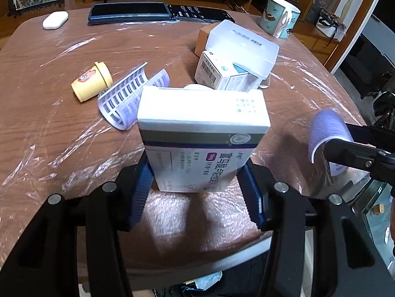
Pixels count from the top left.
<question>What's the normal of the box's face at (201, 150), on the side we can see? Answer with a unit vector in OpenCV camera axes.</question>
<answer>[-0.01, 0.89, -0.46]</answer>
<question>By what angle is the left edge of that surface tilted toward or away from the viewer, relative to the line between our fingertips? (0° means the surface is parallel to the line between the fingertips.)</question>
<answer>Away by 2 degrees</answer>
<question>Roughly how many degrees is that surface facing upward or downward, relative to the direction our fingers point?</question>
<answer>Down by 34 degrees</answer>
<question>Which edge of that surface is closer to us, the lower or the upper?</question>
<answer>Upper</answer>
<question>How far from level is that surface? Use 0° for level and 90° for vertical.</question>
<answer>90 degrees</answer>
